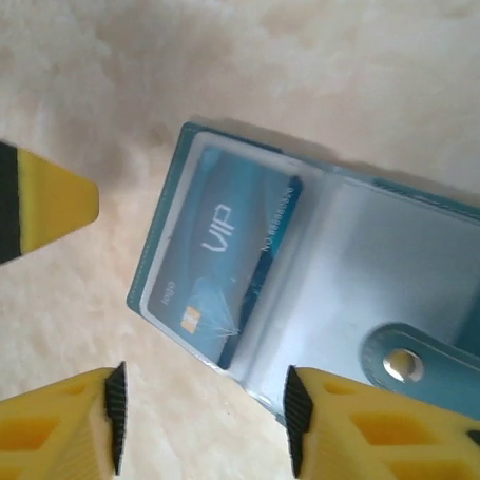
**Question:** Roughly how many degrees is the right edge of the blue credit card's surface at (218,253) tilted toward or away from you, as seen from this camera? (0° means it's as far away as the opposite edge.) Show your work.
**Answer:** Normal (right, down, forward): [-0.53, -0.04, -0.84]
Result: Toward me by 35 deg.

